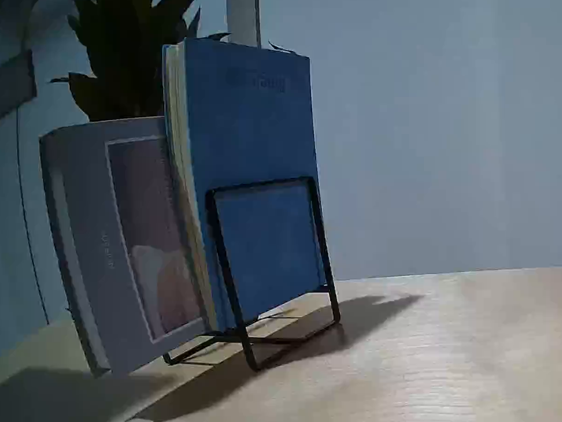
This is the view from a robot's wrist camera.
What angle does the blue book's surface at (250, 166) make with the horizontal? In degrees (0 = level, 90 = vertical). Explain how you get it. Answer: Normal (right, down, forward): [0.76, -0.02, -0.65]
Up: [-0.17, -0.98, -0.06]
Result: 86°
